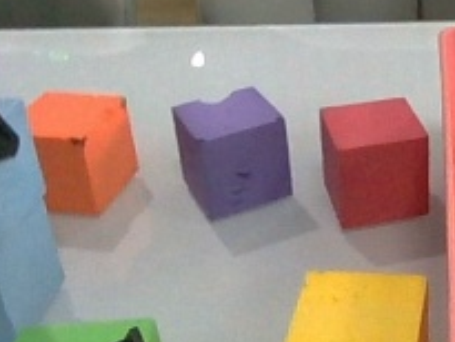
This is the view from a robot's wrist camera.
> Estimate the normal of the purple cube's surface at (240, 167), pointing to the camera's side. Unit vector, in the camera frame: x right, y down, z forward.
[0.33, 0.49, -0.81]
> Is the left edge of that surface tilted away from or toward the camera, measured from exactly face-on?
toward
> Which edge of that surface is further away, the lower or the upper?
lower
